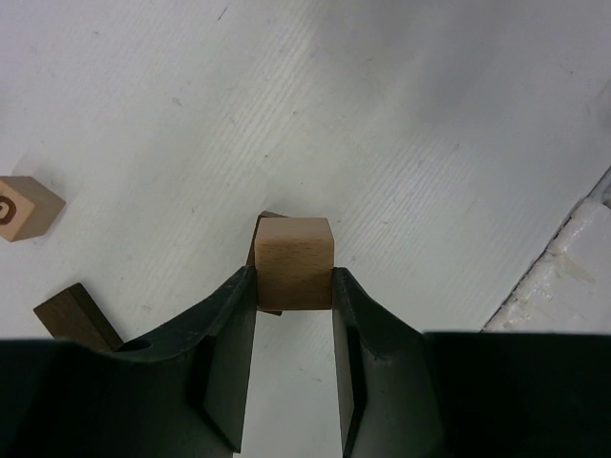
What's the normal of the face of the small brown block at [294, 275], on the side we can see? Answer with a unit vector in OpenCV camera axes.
[0.07, 0.26, -0.96]
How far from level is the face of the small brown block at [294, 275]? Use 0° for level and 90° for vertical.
9 deg.
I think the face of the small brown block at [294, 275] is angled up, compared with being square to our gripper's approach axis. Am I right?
Yes.
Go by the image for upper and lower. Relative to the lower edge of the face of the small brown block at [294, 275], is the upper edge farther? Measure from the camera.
No.
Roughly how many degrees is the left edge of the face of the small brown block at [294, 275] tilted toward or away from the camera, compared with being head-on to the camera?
2 deg toward the camera.
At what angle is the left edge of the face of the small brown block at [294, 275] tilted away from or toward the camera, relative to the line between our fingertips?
4 deg toward the camera.
